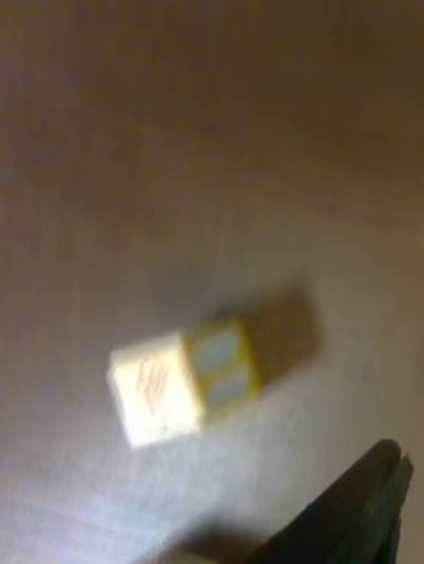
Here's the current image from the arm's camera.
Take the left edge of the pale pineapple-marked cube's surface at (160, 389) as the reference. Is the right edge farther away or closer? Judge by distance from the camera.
Closer

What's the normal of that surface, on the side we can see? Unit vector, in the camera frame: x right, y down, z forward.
(-0.63, 0.10, -0.77)

